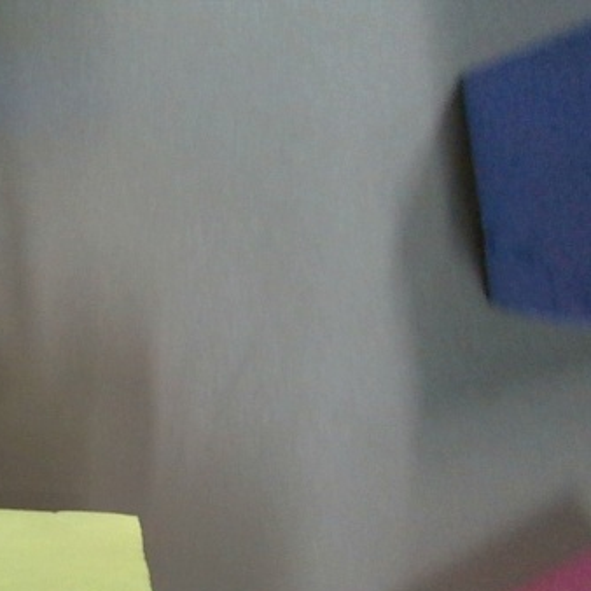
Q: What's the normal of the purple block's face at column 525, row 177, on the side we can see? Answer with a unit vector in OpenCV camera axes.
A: (-0.93, 0.25, -0.27)
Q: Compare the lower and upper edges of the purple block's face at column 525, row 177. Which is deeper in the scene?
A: the lower edge
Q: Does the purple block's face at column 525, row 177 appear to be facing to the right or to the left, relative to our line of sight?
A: to the left
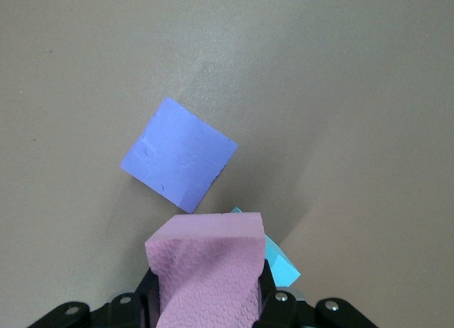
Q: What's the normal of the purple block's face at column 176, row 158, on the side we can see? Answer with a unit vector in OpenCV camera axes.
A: (0.10, 0.08, -0.99)
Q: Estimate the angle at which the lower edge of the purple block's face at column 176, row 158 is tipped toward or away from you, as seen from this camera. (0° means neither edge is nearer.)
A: away from me by 4°
